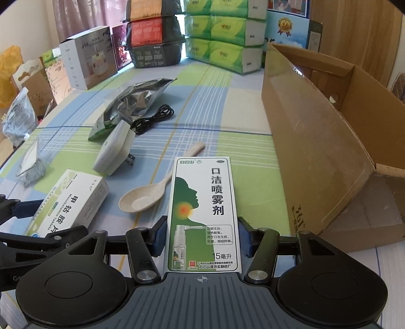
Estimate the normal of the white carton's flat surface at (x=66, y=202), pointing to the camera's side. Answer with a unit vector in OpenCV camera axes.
x=0.00, y=-0.72, z=-0.69
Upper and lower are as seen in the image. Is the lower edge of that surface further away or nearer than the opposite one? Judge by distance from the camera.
Nearer.
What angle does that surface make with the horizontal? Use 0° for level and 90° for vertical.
3 degrees.
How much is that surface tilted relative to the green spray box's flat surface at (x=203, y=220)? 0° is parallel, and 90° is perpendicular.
2 degrees.
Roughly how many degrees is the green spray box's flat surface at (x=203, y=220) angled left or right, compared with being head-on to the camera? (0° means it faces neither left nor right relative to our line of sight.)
1 degree left.
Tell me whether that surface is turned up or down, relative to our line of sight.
Up.
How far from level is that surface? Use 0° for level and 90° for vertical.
1 degree.
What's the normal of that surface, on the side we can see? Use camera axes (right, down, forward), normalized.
x=-0.01, y=-0.69, z=-0.72
